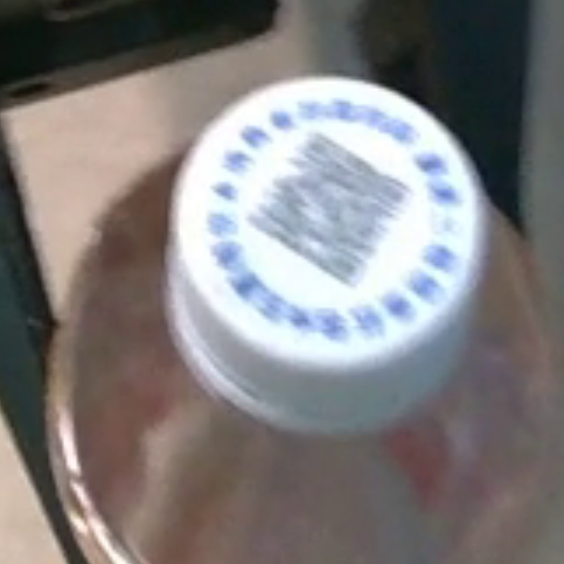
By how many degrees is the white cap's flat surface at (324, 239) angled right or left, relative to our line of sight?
Right by 4°
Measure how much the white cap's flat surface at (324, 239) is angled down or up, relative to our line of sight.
Up by 15°
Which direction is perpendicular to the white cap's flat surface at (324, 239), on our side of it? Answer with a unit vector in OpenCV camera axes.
x=0.04, y=-0.23, z=-0.97
